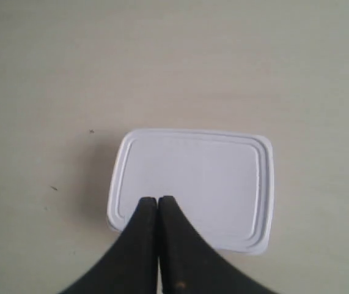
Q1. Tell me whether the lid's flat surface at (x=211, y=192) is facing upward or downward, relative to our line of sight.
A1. up

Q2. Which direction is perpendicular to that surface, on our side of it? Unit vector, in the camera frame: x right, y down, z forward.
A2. [-0.18, -0.33, -0.93]

